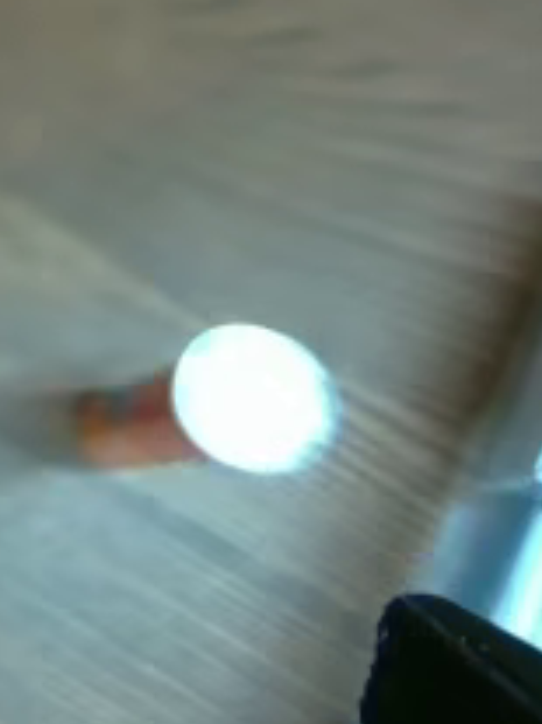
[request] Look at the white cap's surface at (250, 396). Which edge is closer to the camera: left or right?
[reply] left
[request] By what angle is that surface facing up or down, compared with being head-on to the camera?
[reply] 5° up
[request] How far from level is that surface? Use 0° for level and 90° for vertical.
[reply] 1°
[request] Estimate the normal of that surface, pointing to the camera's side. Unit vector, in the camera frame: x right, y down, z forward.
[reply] x=0.36, y=-0.12, z=-0.93
